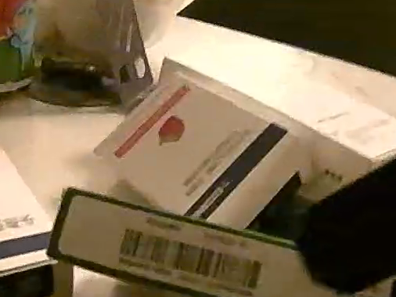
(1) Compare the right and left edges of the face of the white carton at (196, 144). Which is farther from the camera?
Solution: the left edge
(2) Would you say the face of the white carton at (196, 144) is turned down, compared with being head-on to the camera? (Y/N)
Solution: N
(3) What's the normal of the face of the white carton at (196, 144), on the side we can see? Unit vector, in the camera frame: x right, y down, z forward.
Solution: (-0.36, -0.58, -0.73)
